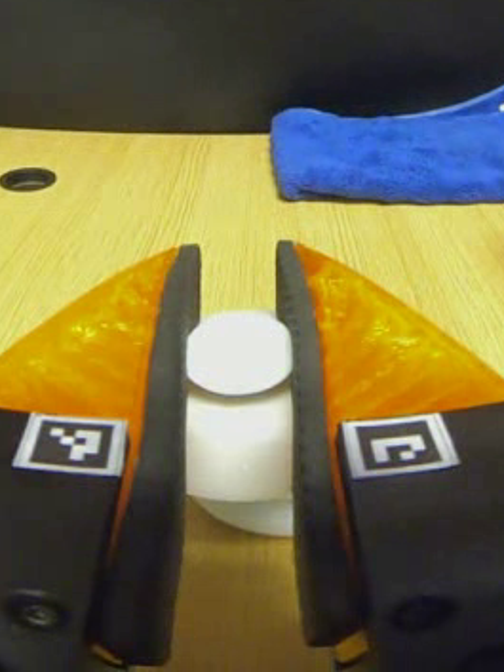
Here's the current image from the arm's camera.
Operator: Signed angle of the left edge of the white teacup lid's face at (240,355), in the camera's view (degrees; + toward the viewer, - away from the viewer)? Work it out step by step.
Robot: Normal (right, down, forward): x=-0.02, y=-0.66, z=-0.75
Result: -2
